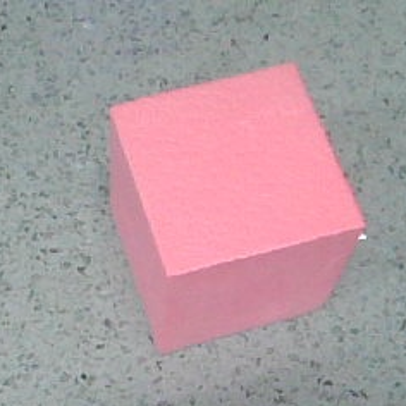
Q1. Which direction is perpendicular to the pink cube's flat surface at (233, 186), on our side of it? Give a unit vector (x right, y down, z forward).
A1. x=0.08, y=-0.52, z=-0.85

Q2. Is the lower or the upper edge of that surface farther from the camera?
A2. The upper edge.

